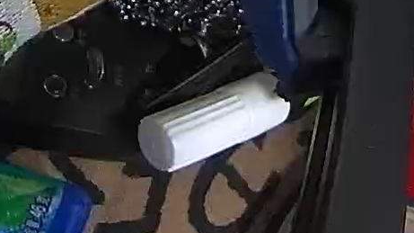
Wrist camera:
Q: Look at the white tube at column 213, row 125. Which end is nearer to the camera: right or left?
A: The left end
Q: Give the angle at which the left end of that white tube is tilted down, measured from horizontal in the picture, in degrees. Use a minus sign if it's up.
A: 24
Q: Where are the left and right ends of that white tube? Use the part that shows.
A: column 142, row 153 and column 283, row 91
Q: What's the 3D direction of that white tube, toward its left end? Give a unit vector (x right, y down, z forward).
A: [-0.78, 0.34, -0.52]
